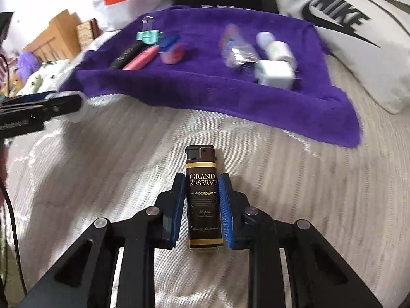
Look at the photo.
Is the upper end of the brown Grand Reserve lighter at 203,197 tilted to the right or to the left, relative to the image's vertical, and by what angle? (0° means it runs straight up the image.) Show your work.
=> Ends: upper 200,144; lower 207,249
Result: Left by 4 degrees
